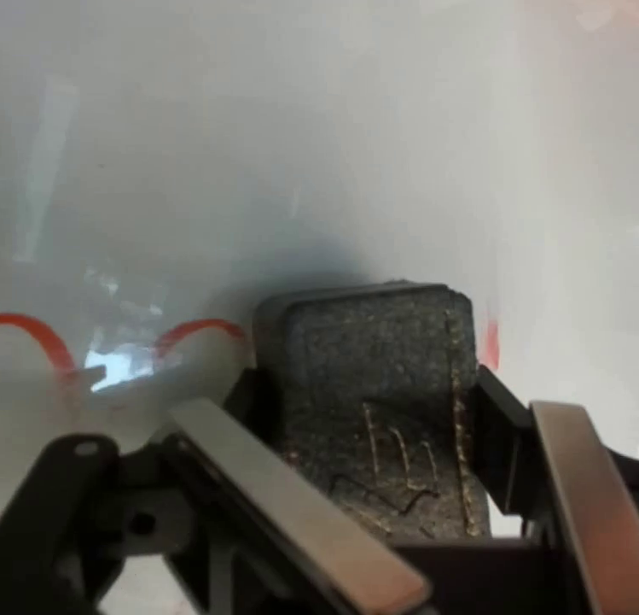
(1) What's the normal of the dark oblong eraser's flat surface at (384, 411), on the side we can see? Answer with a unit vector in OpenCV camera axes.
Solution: [0.28, -0.09, -0.96]
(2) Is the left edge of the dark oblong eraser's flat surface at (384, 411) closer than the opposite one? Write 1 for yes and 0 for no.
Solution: 1
